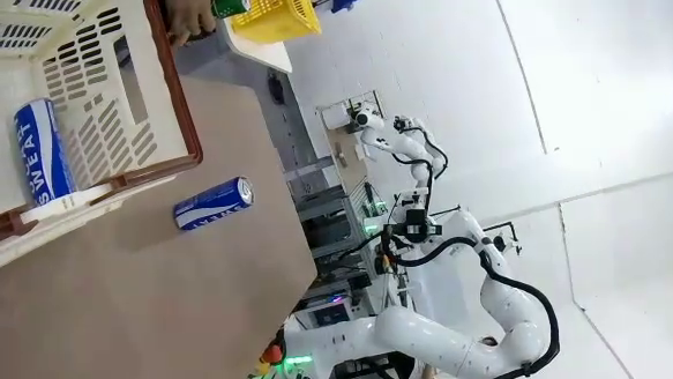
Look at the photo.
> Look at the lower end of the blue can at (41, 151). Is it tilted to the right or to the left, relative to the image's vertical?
To the right.
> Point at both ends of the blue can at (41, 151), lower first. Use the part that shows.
(56, 199) and (29, 102)
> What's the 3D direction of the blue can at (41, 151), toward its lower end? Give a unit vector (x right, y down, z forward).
[0.30, 0.95, 0.10]
